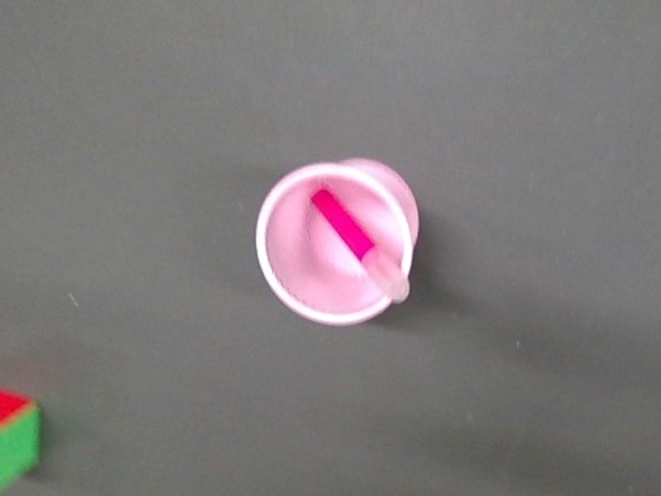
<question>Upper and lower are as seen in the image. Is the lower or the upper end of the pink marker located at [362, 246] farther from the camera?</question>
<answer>The upper end</answer>
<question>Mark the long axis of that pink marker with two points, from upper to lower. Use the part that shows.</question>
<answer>[316, 192] and [406, 298]</answer>
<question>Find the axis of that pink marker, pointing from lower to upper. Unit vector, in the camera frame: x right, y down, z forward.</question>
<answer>x=-0.40, y=-0.50, z=0.77</answer>
